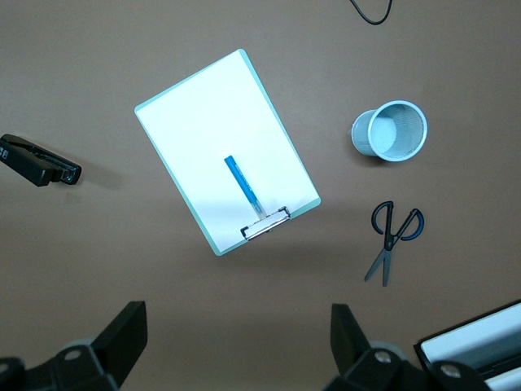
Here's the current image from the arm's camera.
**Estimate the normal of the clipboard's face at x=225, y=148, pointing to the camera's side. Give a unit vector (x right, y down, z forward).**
x=-0.01, y=0.13, z=-0.99

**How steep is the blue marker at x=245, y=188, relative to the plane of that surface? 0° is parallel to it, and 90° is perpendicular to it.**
4°

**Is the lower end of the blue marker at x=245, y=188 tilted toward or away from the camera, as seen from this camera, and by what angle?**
Away by 7°

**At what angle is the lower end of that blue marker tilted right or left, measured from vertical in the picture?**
Right by 31°

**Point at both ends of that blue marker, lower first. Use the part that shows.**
x=264, y=218 and x=227, y=157

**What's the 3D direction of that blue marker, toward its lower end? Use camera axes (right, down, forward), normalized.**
x=0.51, y=0.84, z=0.17

